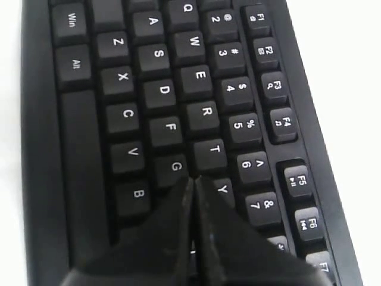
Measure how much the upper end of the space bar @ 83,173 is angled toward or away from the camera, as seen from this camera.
7 degrees away from the camera
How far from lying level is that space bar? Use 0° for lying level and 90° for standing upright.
0 degrees
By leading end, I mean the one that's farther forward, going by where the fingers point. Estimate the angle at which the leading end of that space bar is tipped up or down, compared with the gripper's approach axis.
58 degrees up
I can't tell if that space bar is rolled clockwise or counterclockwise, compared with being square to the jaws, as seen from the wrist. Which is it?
Counterclockwise
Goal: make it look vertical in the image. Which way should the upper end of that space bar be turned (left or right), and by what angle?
Turn it 5 degrees right
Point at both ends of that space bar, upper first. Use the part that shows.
76,91 and 91,262
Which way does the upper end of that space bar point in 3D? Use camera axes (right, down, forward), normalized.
(-0.16, -0.97, 0.16)
